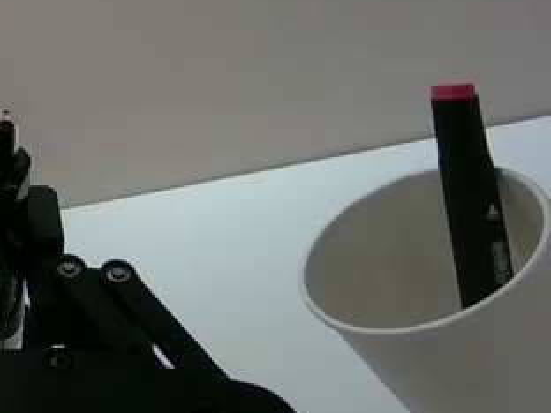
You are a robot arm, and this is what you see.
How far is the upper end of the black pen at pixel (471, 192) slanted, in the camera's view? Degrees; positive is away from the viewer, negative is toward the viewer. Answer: -11
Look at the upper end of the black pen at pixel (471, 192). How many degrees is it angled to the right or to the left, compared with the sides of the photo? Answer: 10 degrees left
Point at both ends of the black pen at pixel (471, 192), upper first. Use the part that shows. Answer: (452, 84) and (492, 310)
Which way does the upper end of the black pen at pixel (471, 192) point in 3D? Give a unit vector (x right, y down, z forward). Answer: (-0.08, -0.98, -0.19)
